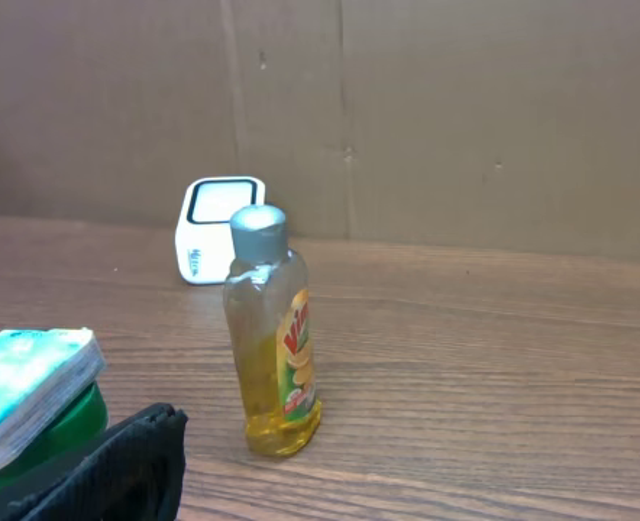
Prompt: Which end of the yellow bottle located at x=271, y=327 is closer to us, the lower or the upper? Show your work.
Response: Ends: upper x=261, y=205; lower x=282, y=456
Axis, lower to upper (right, down, forward): x=-0.04, y=-0.94, z=-0.35
Result: The upper end.

